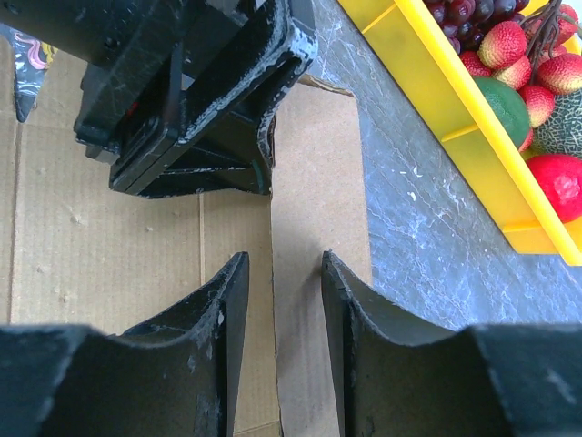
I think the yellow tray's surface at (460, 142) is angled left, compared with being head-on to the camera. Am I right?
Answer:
Yes.
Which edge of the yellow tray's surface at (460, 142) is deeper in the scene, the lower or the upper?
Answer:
Lower.
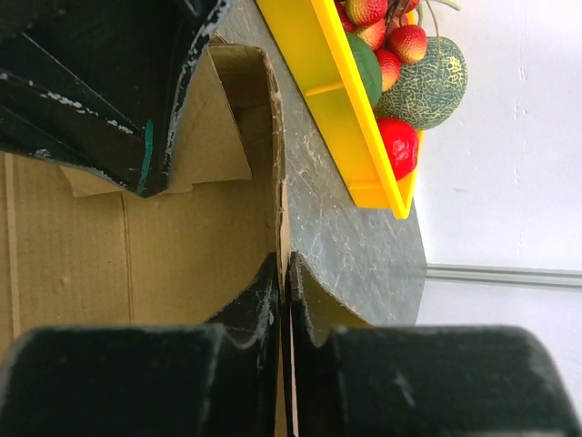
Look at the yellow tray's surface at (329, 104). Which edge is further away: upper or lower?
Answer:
Lower.
